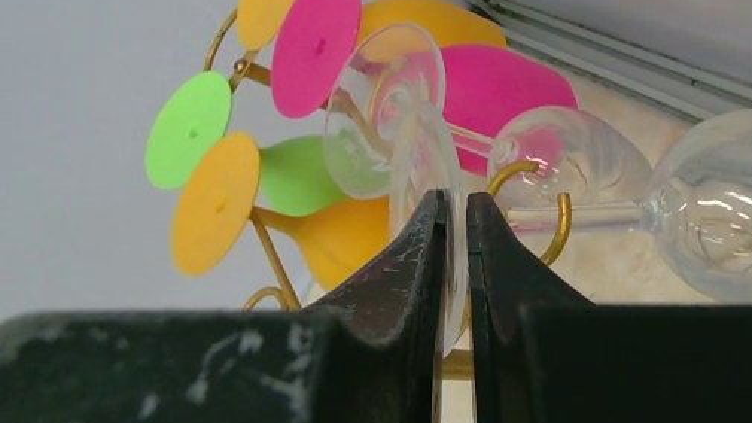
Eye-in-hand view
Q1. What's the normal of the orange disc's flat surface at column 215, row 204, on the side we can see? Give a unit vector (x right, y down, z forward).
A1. x=-0.74, y=-0.26, z=-0.62

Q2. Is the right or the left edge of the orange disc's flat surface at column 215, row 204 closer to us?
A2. Right.

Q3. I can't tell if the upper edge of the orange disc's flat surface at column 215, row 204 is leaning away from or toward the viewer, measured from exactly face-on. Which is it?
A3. Away.

